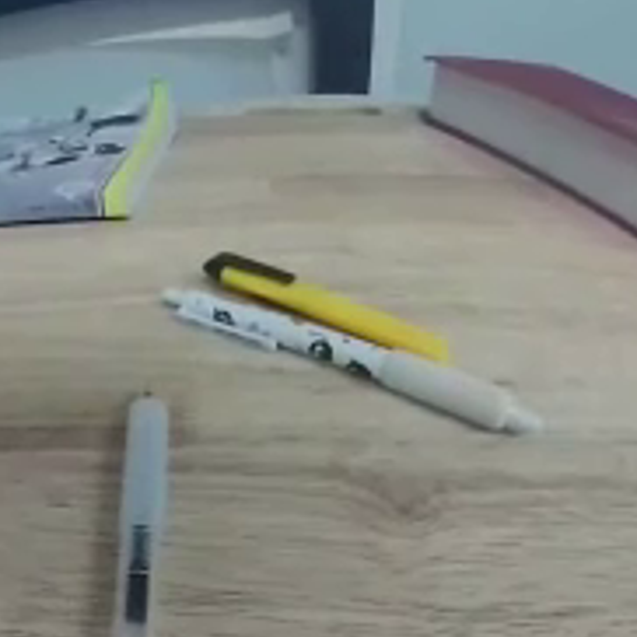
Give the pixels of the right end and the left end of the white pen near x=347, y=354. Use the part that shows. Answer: x=540, y=427 and x=165, y=296
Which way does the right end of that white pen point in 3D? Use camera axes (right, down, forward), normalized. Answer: [0.92, 0.30, -0.24]
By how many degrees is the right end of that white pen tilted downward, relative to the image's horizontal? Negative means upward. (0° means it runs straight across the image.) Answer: 19
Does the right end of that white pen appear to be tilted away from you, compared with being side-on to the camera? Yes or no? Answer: no
